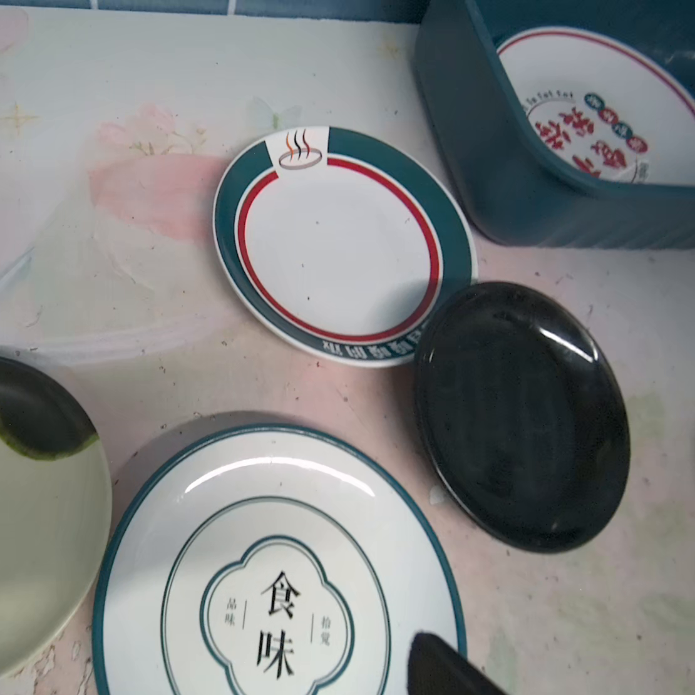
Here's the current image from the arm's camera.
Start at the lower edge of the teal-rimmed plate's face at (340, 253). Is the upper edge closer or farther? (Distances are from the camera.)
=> Farther.
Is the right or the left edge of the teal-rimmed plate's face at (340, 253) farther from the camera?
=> Right.
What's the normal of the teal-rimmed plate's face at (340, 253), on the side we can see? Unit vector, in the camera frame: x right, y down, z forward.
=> (0.41, -0.45, -0.79)
